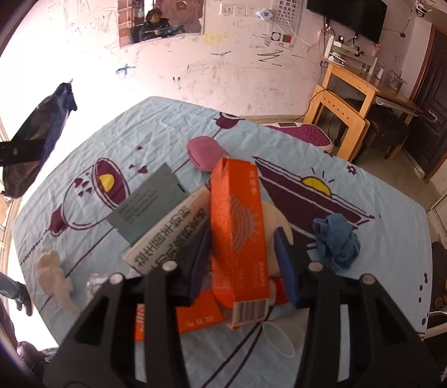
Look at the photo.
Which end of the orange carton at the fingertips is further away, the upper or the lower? Upper.
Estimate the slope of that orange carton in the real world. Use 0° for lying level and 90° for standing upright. 12°.
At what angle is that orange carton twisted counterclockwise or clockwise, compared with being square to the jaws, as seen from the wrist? CCW by 5°.
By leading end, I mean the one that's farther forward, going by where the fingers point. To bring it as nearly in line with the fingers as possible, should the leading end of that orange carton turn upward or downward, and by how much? Turn it down by 49°.
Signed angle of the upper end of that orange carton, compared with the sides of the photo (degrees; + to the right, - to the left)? -4
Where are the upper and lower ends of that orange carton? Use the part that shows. [234, 157] and [245, 326]
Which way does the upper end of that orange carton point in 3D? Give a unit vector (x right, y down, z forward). (-0.02, -0.91, 0.42)
